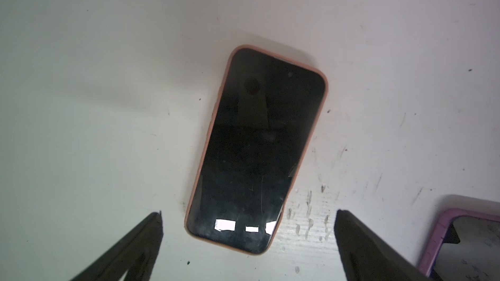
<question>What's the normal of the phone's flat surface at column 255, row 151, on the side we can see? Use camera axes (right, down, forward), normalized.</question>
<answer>[-0.01, 0.28, -0.96]</answer>
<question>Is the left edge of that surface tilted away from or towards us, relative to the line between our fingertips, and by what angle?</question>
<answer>1 deg away.</answer>
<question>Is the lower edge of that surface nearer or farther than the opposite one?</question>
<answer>Farther.</answer>
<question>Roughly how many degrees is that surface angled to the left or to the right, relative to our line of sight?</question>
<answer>2 deg right.</answer>
